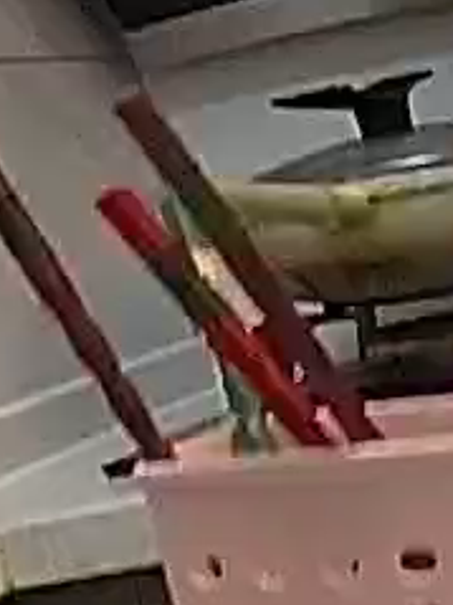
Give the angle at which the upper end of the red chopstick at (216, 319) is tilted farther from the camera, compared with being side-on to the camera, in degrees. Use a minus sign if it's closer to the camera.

2

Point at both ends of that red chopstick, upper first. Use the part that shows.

(104, 189) and (327, 453)

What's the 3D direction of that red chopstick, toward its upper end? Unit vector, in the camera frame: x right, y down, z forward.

[-0.61, -0.79, 0.04]

